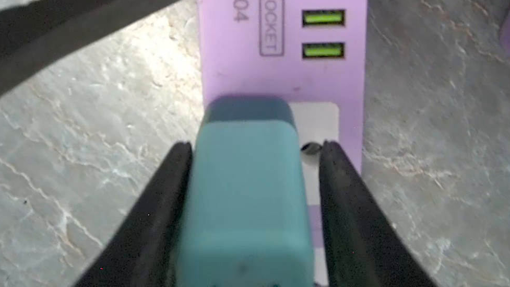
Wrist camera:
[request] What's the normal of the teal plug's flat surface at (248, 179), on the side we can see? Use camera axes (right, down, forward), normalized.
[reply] (0.00, -0.78, -0.63)
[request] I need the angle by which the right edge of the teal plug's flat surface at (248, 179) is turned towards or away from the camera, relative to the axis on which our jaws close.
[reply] 0°
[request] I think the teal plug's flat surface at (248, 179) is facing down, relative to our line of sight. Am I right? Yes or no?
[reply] no
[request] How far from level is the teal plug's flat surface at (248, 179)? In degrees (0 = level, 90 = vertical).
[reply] 88°
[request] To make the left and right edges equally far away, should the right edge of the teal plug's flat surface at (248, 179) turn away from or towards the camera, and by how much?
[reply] turn it away from the camera by 1°
